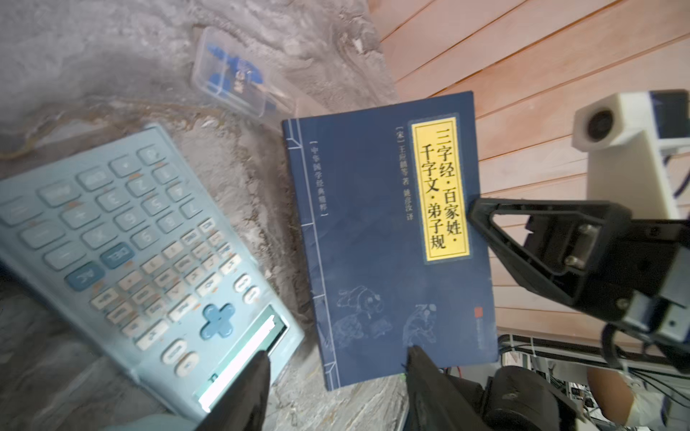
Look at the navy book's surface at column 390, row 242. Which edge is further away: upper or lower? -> Lower
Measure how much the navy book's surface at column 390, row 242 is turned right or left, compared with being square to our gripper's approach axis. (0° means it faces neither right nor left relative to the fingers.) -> Right by 1°
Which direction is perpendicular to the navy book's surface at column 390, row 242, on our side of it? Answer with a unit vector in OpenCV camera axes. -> [0.06, 0.07, -1.00]
